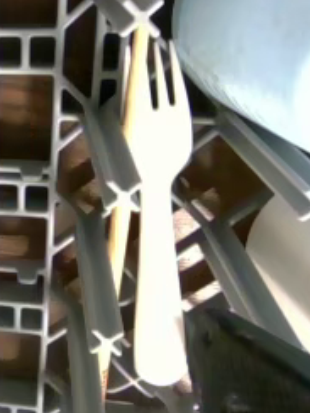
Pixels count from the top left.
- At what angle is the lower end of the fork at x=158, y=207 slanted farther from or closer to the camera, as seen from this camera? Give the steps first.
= Ends: lower x=155, y=385; upper x=160, y=41
Axis, upper to lower (right, down, forward): (-0.03, 0.87, 0.49)
Result: Farther by 32 deg
